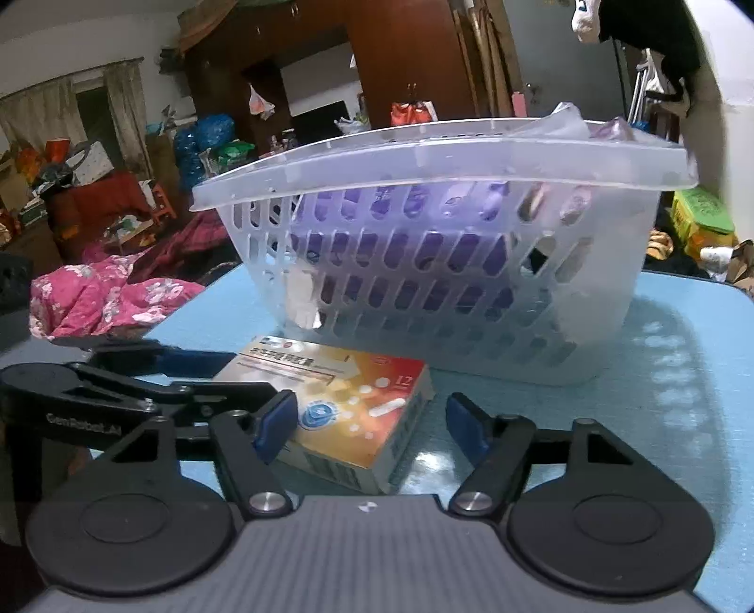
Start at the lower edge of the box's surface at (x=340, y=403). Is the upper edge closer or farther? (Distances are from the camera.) farther
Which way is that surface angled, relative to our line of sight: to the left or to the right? left
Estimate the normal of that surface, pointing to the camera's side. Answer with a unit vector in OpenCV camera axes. [-0.19, -0.83, -0.53]
